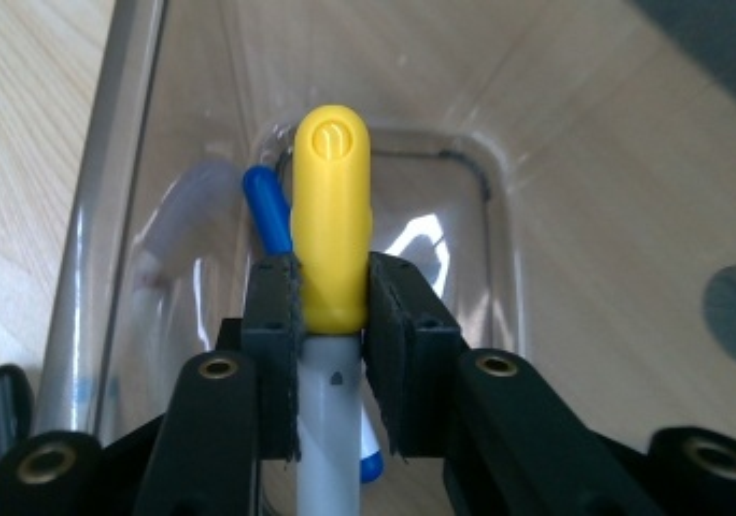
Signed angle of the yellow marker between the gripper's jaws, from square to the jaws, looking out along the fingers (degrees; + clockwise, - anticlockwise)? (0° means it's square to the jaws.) -1
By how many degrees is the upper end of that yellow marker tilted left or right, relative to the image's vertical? Left by 1 deg.
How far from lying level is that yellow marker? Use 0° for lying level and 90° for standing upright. 13 deg.
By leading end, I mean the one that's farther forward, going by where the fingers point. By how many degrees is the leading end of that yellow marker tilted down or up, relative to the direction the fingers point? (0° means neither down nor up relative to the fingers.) Up by 71 deg.
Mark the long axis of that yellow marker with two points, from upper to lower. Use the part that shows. <331, 106> and <334, 334>
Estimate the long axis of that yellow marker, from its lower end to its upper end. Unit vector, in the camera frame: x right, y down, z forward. x=-0.01, y=-1.00, z=0.02
